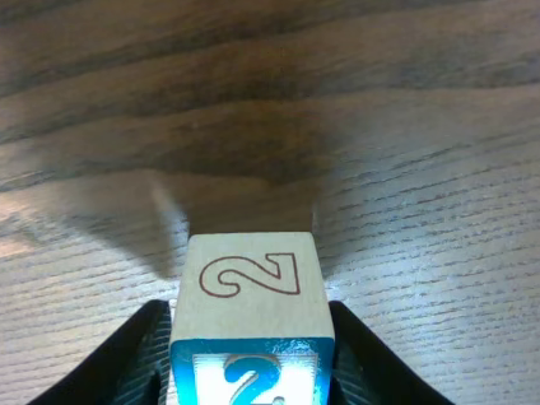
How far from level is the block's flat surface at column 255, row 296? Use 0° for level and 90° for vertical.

87 degrees.

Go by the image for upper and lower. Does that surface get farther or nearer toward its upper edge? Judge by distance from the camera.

Farther.

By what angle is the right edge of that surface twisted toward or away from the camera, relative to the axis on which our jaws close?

Toward by 2 degrees.

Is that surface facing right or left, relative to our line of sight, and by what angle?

Left by 1 degree.

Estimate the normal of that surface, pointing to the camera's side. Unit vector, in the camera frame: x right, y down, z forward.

[0.00, -0.81, -0.58]

